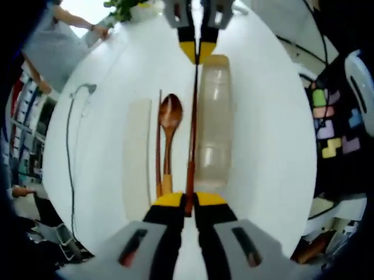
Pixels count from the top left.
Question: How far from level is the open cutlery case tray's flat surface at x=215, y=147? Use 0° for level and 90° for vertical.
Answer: 1°.

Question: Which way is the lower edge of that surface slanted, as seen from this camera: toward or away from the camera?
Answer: Toward the camera.

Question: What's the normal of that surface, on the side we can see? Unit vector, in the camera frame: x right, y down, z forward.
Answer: x=-0.19, y=-0.27, z=-0.94

